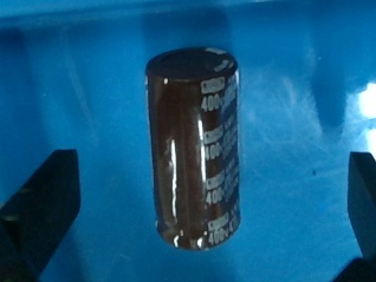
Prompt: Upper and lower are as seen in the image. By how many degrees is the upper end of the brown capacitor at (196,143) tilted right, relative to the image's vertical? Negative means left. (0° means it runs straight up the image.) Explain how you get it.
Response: Ends: upper (191,48); lower (201,249)
Result: -3

